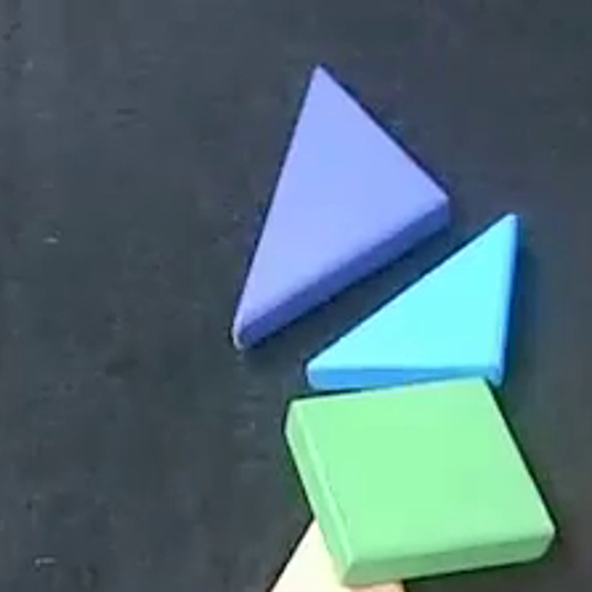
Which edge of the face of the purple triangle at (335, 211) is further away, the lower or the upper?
the upper edge
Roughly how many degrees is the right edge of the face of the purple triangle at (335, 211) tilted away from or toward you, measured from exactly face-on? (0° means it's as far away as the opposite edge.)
toward me by 12°
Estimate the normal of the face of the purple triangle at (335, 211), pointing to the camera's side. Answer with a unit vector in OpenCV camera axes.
x=-0.16, y=-0.65, z=-0.74
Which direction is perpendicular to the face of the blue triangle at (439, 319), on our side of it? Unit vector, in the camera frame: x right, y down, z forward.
x=-0.19, y=-0.61, z=-0.77
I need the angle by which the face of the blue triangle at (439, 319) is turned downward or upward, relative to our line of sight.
upward by 37°
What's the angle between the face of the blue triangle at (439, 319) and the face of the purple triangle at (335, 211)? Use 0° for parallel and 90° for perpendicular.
3°
